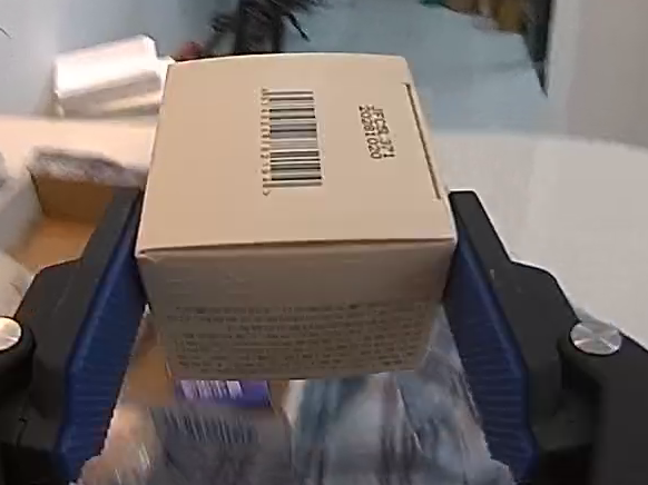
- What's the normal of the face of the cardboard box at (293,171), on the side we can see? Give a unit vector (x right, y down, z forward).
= (0.00, -0.60, -0.80)
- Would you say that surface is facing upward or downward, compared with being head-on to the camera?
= Upward
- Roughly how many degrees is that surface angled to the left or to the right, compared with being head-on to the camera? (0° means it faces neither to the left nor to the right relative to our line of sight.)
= To the left by 2°
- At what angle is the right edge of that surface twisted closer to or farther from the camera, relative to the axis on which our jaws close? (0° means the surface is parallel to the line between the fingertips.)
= Closer to the camera by 2°
